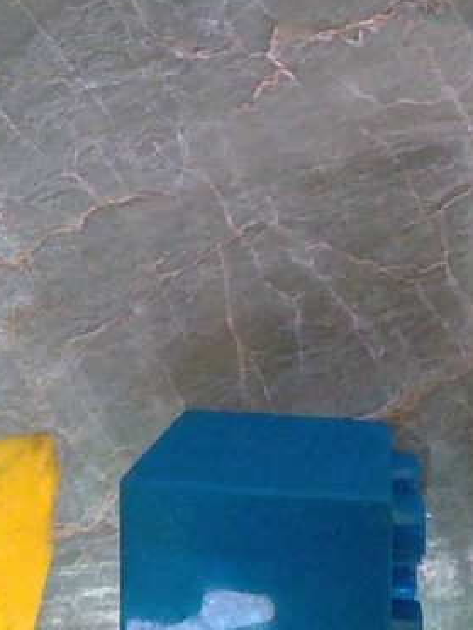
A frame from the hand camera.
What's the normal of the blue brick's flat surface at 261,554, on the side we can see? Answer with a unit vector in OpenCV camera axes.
[-0.21, 0.11, -0.97]
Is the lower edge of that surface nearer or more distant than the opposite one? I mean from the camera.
more distant
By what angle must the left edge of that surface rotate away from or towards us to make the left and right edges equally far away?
turn it towards us by 11°
